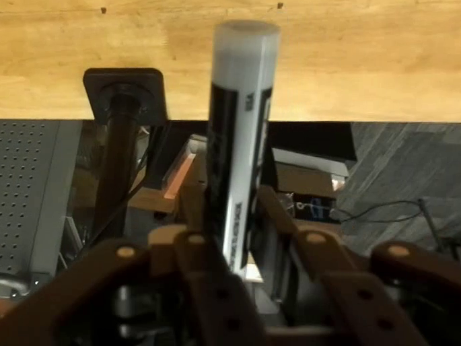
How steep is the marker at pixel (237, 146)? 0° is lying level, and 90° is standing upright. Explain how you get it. Ends: upper (251, 20); lower (223, 270)
Axis, lower to upper (right, down, forward): (0.10, -0.88, -0.47)
Up: (0.00, 0.86, -0.51)
Result: 31°.
